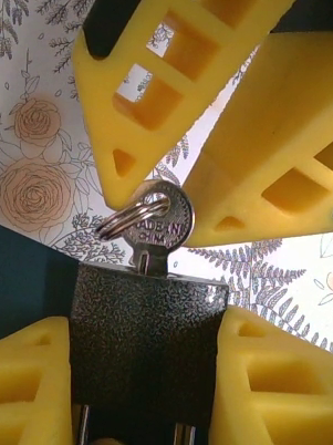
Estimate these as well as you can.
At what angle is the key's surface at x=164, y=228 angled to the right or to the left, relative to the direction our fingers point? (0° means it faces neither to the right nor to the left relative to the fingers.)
2 deg right.
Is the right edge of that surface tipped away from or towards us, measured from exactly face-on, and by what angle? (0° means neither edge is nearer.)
5 deg away.
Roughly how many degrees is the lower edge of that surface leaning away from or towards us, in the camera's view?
0 deg.
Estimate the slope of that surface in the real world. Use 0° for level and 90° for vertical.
6 deg.
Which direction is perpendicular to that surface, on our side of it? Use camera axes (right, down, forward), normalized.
x=0.09, y=-0.02, z=-1.00
